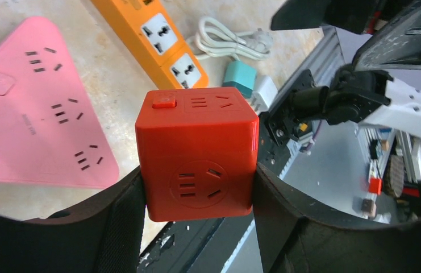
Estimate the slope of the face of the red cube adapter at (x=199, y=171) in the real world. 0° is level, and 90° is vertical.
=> 44 deg
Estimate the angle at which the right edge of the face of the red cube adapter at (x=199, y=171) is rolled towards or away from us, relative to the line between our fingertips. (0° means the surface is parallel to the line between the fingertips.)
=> 4 deg away
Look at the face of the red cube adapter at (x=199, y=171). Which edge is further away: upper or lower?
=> lower
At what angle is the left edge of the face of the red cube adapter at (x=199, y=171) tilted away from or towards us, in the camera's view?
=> 4 deg towards
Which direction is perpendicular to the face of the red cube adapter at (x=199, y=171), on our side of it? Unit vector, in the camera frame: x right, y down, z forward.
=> (0.10, 0.43, -0.90)
